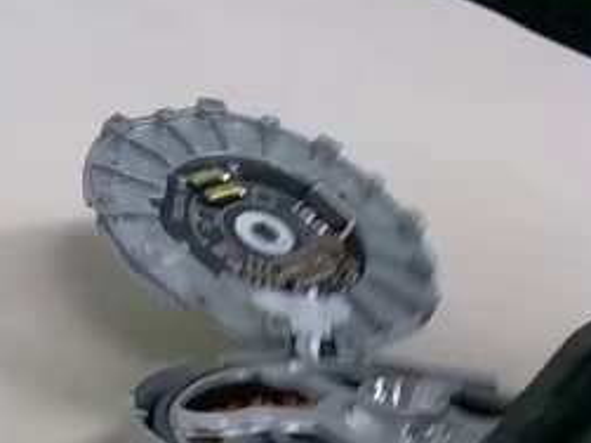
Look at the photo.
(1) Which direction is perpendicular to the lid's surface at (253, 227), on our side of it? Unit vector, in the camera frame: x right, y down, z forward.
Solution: [0.36, -0.76, -0.54]
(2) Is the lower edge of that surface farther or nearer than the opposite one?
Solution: Nearer
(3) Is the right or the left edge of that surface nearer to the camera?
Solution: Left
